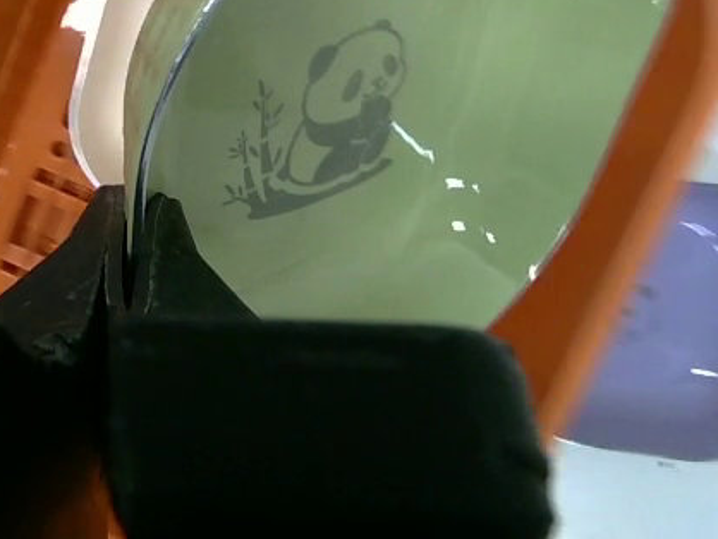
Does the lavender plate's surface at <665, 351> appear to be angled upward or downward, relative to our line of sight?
Down
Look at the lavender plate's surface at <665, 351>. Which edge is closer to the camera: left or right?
Left
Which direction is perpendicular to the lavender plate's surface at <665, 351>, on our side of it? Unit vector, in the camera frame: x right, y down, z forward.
(0.15, 0.24, -0.96)
